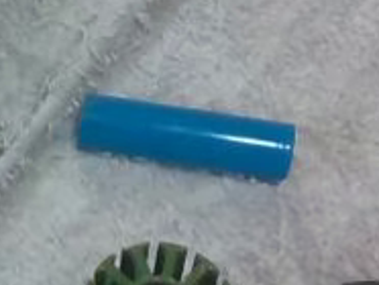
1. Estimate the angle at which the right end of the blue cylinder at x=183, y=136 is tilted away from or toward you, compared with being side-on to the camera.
0°.
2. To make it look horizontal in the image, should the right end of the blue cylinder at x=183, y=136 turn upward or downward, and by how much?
Turn it up by 9°.
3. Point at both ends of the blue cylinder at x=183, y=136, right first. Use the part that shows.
x=293, y=153 and x=78, y=120
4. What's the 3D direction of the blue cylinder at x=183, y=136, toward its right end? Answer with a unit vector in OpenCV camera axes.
x=0.99, y=0.16, z=0.00
